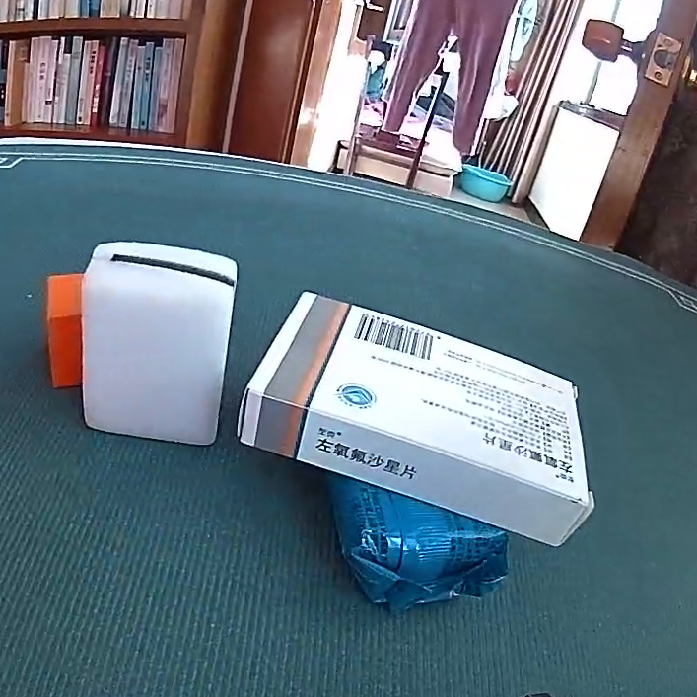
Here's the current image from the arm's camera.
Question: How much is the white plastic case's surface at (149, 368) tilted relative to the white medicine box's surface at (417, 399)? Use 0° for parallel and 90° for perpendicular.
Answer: 88°

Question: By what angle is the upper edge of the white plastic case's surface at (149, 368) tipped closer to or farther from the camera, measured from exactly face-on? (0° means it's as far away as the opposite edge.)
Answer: 35° closer

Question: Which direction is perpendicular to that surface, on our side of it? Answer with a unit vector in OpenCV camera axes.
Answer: (0.06, 0.53, -0.85)

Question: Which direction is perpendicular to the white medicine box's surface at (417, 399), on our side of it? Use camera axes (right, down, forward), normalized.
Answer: (0.21, -0.82, -0.53)

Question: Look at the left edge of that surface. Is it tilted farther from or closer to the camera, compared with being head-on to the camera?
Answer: closer

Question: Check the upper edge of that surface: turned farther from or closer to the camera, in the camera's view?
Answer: farther

